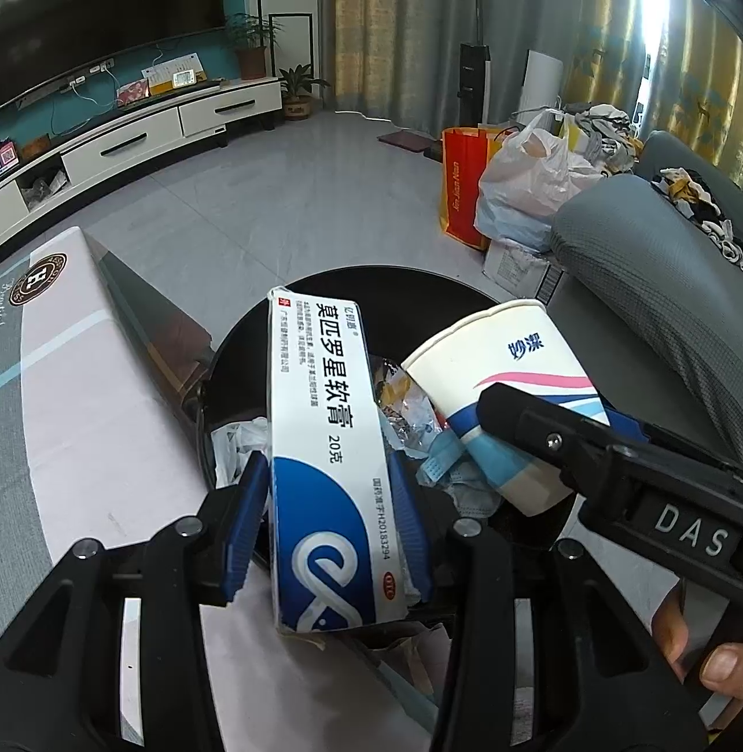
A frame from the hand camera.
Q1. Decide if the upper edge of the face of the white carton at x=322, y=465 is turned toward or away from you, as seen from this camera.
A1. Away.

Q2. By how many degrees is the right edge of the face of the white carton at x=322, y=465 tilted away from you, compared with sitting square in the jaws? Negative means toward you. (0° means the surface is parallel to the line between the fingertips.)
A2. 15

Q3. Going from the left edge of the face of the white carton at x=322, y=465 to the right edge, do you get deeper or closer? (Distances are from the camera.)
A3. Deeper.

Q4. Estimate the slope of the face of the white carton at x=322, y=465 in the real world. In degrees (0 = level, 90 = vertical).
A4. 16°.

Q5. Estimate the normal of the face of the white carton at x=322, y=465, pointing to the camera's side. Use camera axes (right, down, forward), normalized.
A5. [0.37, -0.53, -0.76]

